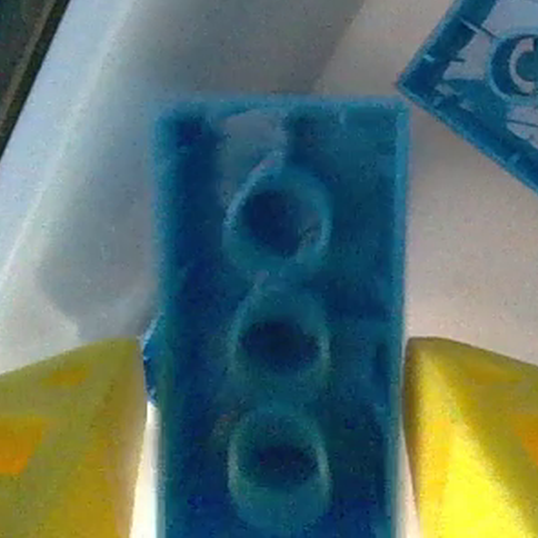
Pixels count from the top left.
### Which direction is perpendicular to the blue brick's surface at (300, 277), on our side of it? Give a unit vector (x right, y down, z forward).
x=0.02, y=0.26, z=-0.97

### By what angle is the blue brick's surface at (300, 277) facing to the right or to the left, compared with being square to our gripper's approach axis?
to the right by 1°

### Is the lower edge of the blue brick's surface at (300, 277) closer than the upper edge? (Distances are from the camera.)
no

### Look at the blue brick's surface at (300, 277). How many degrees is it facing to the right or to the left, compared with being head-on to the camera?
to the right by 4°

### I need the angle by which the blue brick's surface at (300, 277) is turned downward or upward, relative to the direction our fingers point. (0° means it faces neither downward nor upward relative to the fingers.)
upward by 24°

